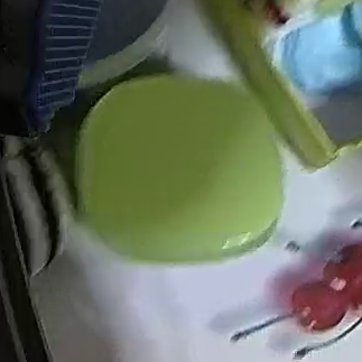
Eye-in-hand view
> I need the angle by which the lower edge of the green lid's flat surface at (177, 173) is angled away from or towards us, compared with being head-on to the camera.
towards by 5°
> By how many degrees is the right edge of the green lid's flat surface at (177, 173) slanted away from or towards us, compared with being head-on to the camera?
away by 3°
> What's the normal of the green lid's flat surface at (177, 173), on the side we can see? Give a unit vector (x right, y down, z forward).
x=0.06, y=-0.08, z=-0.99
